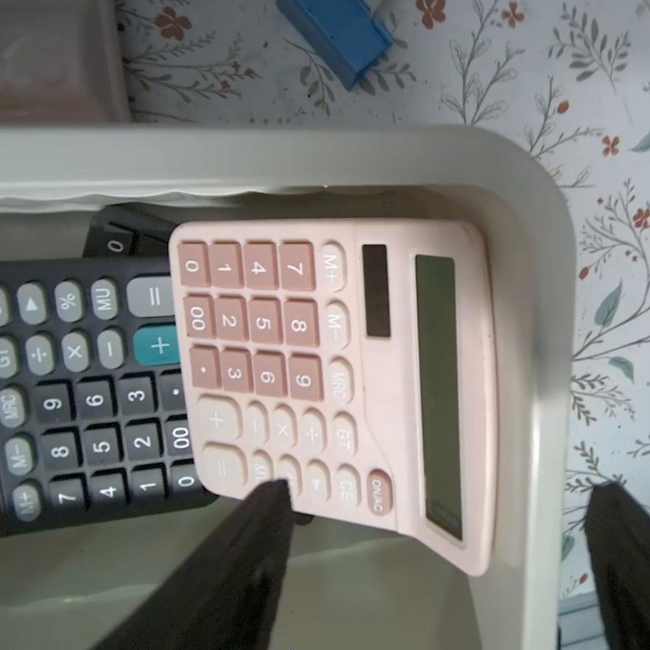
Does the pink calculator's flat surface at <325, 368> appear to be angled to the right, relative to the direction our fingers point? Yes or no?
no
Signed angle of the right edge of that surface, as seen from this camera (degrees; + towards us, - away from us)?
33
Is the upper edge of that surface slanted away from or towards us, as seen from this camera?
towards
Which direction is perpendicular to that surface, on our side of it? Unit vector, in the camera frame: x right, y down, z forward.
x=-0.53, y=0.26, z=-0.81
